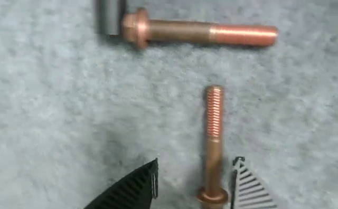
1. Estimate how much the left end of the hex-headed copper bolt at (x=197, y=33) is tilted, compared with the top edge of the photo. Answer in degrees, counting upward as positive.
4
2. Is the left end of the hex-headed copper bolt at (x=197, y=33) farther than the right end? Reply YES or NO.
YES
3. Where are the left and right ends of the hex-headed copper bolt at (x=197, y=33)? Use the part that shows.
(x=122, y=28) and (x=276, y=38)
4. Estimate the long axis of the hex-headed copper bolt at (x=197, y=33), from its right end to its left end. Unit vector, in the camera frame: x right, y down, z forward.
(-0.97, -0.13, 0.22)
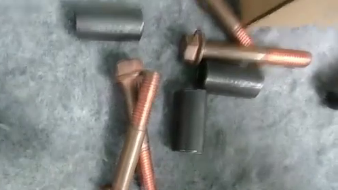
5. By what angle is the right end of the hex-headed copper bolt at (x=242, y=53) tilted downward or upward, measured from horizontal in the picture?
Down by 6°
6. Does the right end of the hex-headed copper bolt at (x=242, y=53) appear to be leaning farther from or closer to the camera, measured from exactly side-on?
Farther
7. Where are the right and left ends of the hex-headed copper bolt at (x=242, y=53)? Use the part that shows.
(x=311, y=60) and (x=180, y=47)
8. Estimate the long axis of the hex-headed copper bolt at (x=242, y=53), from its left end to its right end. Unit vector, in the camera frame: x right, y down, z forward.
(0.95, 0.08, 0.30)
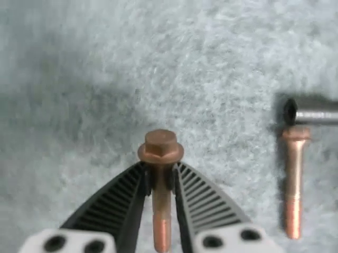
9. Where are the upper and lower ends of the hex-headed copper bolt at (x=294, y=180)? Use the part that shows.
(x=295, y=126) and (x=292, y=239)
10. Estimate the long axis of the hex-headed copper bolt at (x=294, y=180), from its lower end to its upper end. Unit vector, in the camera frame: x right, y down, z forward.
(-0.01, -1.00, -0.05)
